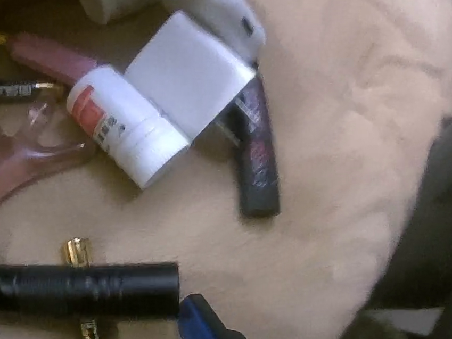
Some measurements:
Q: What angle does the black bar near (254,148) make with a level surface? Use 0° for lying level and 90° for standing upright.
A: 6°
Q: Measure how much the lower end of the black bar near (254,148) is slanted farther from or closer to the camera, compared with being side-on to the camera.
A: 9° closer
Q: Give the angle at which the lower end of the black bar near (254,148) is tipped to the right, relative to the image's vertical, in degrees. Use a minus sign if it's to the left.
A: 7
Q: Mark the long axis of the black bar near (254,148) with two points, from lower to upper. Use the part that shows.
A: (260,218) and (242,78)
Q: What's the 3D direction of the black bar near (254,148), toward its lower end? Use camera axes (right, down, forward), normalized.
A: (0.09, 0.99, -0.10)
